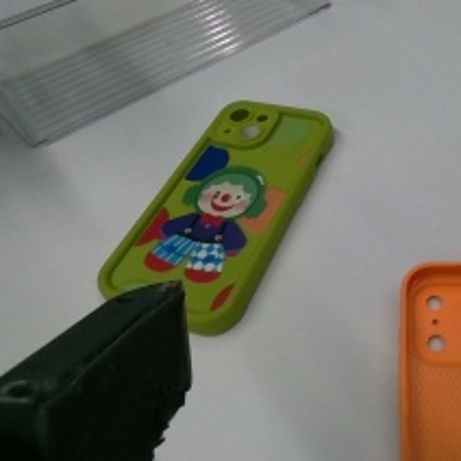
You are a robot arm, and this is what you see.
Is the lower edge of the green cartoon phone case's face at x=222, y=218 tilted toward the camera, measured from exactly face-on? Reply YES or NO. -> YES
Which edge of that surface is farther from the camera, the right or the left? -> left
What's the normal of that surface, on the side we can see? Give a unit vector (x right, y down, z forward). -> x=-0.29, y=-0.62, z=-0.73
